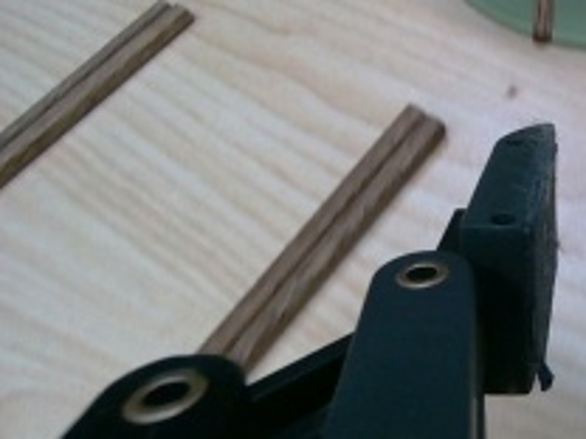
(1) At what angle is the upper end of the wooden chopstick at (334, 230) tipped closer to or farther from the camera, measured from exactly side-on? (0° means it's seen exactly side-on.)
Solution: 8 degrees farther from the camera
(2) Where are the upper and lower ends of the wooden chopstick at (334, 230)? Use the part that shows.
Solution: (431, 115) and (220, 365)
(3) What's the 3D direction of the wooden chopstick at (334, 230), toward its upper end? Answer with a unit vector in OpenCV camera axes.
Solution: x=0.62, y=-0.77, z=0.12
